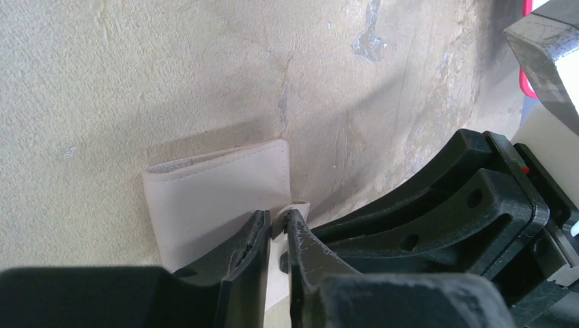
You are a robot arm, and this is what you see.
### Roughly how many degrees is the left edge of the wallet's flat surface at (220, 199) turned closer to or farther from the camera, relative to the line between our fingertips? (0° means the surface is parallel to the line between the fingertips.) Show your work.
Normal (right, down, forward): x=0.64, y=0.21, z=-0.74
Line between the fingertips: x=1.00, y=0.01, z=-0.01
Result: 40° closer.

